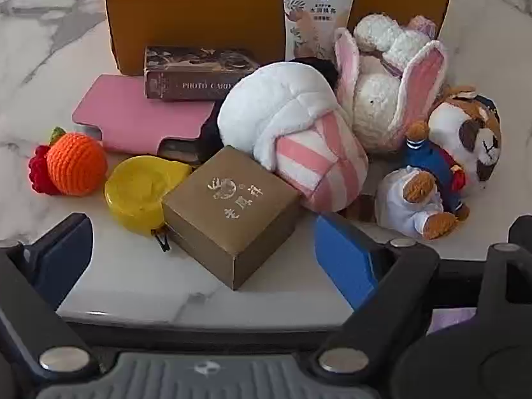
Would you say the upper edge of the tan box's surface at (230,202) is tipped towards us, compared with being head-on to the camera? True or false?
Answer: False.
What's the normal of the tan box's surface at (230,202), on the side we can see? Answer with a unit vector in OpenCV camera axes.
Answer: [0.06, -0.55, -0.83]
